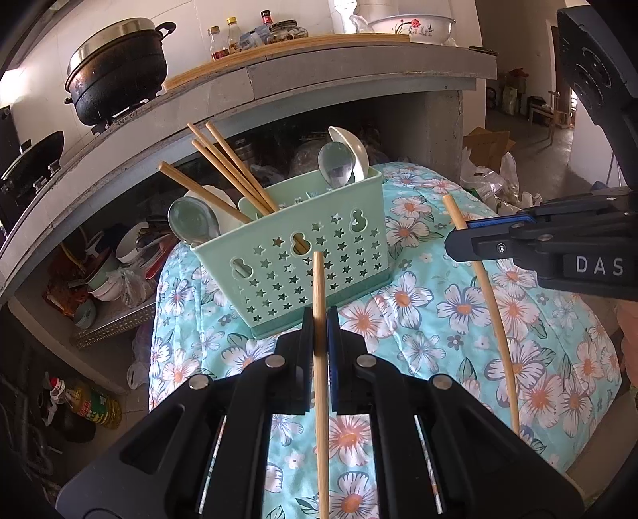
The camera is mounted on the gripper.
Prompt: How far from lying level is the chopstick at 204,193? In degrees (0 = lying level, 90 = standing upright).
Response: 63°

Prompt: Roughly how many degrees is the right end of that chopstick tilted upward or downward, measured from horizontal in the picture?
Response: down by 33°

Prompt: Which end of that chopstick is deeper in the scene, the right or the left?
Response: right

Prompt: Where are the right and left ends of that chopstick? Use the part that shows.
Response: 250,222 and 159,164

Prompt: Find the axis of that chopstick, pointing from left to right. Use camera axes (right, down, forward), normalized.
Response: x=0.43, y=0.29, z=0.86

